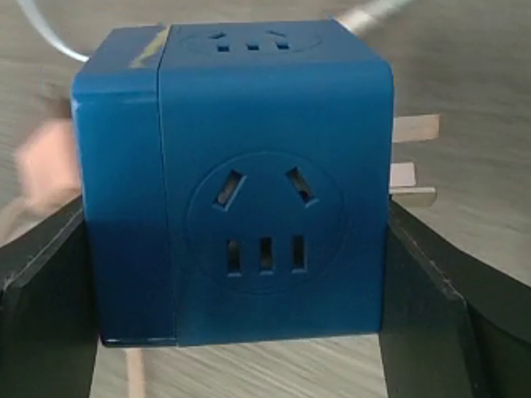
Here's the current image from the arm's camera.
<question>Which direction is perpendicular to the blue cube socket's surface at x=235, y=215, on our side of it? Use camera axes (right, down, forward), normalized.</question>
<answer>x=0.06, y=0.38, z=-0.92</answer>
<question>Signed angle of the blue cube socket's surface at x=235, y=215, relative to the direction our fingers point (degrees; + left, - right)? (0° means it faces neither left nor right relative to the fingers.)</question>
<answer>-3</answer>
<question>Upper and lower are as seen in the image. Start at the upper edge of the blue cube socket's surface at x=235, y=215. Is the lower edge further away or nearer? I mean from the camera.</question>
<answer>further away</answer>
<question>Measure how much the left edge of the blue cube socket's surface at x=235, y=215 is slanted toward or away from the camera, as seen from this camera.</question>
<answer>toward by 1°</answer>
